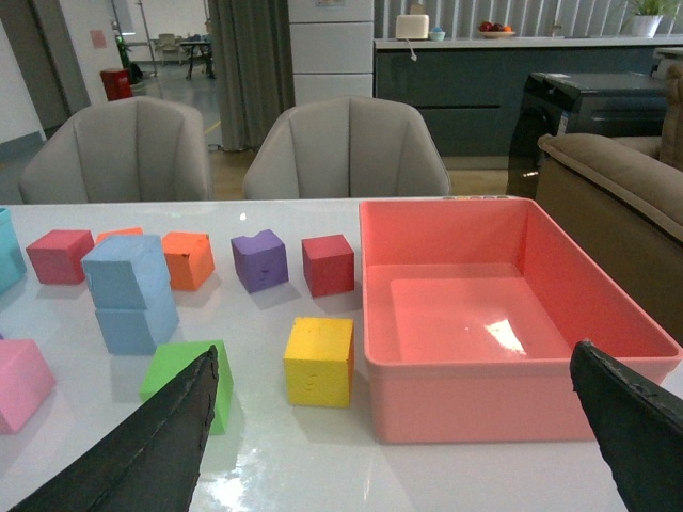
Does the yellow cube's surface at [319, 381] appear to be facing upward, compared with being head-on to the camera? Nope
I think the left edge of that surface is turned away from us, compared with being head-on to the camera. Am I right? Yep
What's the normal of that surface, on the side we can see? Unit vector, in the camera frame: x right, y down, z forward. [-0.08, 0.51, -0.85]
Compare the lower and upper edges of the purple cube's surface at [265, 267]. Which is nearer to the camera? Upper
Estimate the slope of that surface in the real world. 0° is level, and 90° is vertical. 87°
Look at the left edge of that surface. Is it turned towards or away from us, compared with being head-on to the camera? Towards
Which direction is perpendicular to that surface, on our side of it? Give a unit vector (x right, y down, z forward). [0.48, 0.46, -0.74]
